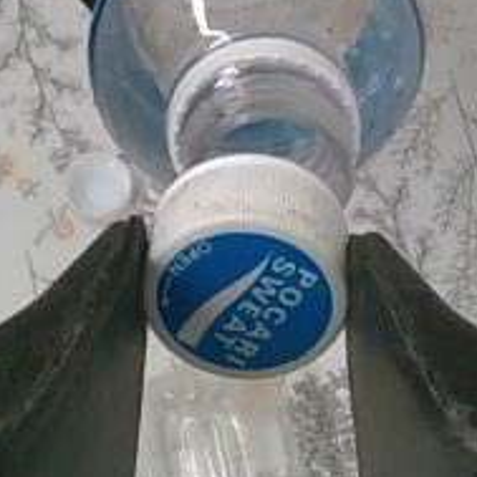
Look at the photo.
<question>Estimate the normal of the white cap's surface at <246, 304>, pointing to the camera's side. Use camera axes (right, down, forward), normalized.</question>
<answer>x=-0.05, y=0.56, z=-0.83</answer>
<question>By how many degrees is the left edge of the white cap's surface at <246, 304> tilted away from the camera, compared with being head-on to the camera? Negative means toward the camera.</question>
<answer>3</answer>
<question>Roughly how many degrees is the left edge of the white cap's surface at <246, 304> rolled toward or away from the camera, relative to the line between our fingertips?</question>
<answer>Away by 1 degree</answer>
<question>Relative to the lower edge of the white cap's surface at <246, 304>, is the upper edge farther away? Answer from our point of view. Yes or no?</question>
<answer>No</answer>
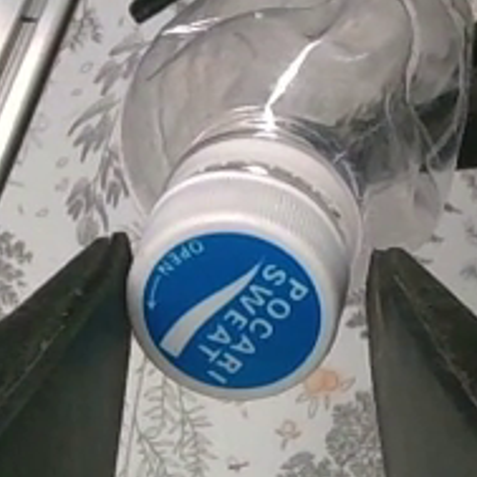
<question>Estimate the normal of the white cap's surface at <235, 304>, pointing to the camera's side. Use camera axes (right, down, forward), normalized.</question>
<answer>x=-0.11, y=0.44, z=-0.89</answer>
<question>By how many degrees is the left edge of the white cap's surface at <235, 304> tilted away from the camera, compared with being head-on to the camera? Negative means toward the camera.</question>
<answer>8</answer>
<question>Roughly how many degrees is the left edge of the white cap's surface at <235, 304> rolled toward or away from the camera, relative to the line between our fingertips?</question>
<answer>Away by 5 degrees</answer>
